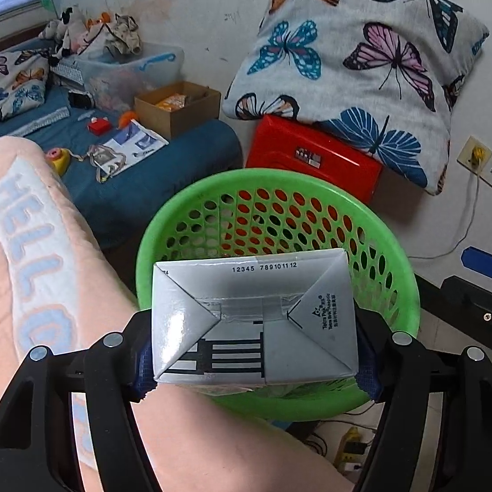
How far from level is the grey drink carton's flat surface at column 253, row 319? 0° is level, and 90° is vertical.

31 degrees.

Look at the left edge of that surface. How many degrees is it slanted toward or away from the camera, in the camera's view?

5 degrees away.

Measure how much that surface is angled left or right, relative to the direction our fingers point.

6 degrees left.

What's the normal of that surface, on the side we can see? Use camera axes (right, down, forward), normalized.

(-0.11, -0.25, -0.96)

